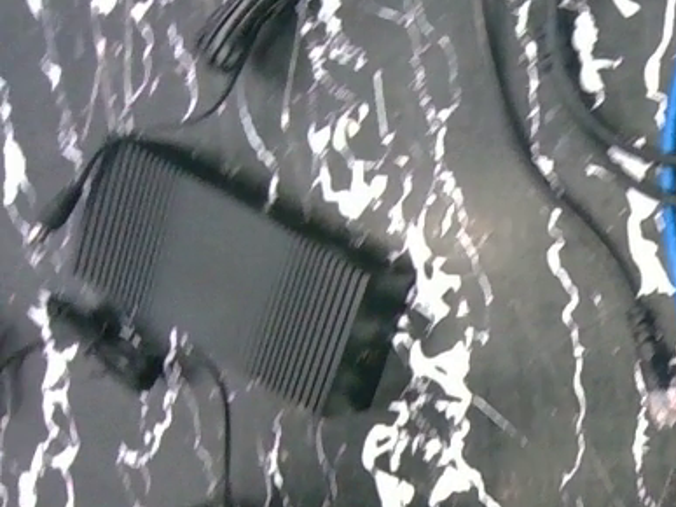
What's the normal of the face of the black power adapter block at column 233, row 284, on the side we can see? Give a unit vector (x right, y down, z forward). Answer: (-0.66, -0.01, -0.76)
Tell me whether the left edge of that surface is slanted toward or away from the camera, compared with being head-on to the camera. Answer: Away
